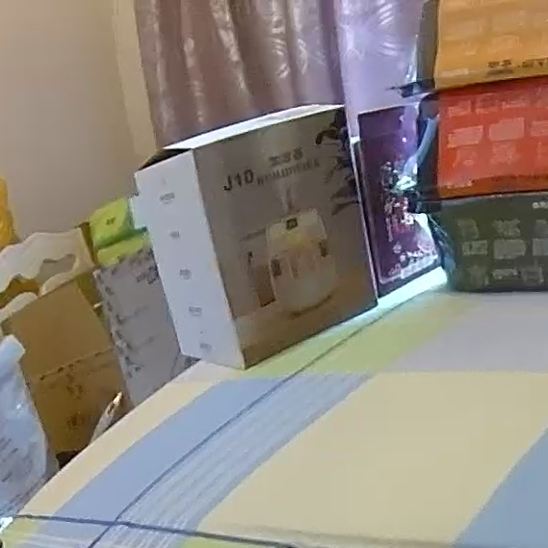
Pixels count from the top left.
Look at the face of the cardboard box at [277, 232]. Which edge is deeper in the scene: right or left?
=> Right.
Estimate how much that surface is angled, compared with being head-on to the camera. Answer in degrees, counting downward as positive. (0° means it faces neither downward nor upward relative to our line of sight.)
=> 0
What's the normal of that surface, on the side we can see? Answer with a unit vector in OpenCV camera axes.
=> (0.47, 0.04, -0.88)
